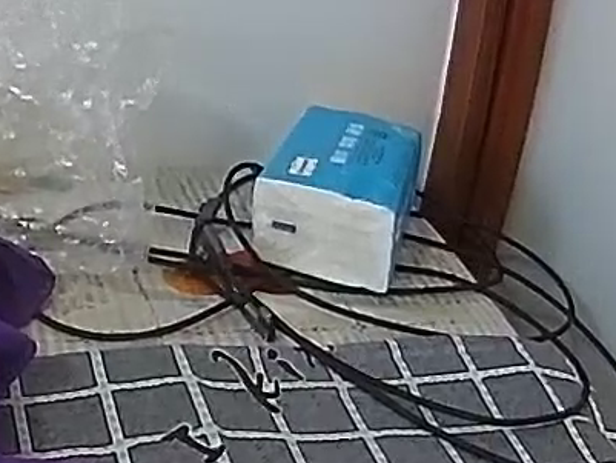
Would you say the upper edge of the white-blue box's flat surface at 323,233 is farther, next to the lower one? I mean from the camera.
nope
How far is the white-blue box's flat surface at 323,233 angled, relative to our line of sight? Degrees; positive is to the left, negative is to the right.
12
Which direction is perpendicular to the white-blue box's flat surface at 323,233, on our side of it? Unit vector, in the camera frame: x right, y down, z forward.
(-0.21, 0.30, -0.93)
